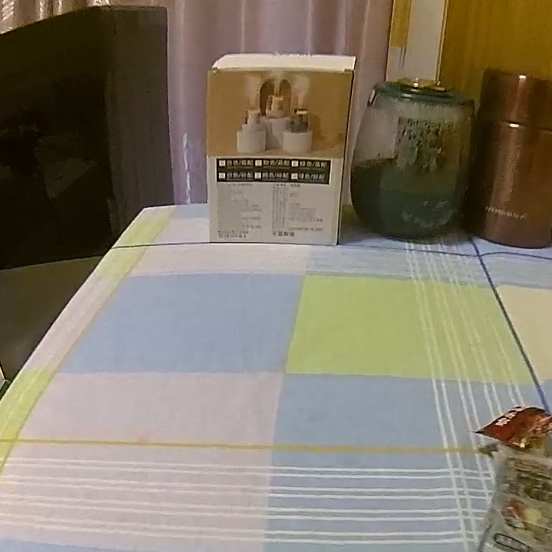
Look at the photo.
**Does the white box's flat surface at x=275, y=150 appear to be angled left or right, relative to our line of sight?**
Left.

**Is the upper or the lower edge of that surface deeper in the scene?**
The lower edge.

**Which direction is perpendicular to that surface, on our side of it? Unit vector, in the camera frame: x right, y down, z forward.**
x=-0.13, y=0.43, z=-0.89

